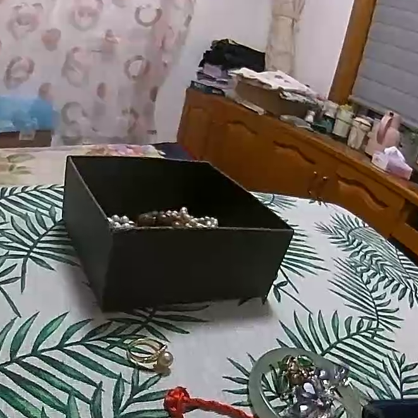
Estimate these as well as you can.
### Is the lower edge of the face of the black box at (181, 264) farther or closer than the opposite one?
Farther

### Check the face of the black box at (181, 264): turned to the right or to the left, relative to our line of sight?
Right

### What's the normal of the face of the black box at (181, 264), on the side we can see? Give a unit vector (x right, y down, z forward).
x=0.45, y=0.47, z=-0.76

